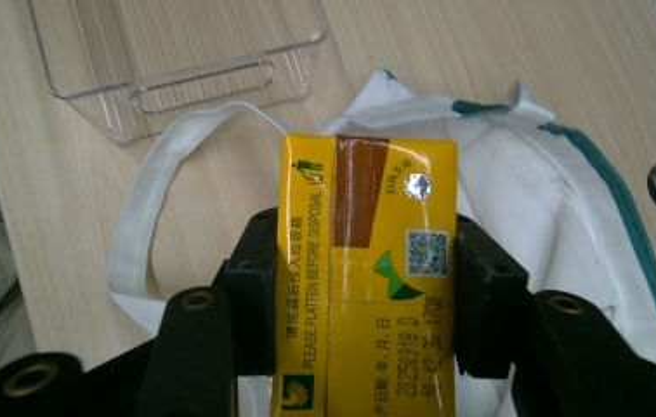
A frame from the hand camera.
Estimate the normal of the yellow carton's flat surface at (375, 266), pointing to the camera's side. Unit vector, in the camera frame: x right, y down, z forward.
x=0.09, y=-0.14, z=-0.99
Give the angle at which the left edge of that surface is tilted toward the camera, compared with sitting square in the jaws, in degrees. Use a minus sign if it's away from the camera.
4
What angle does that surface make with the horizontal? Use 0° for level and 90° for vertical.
5°
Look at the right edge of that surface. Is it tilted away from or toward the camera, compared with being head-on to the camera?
away
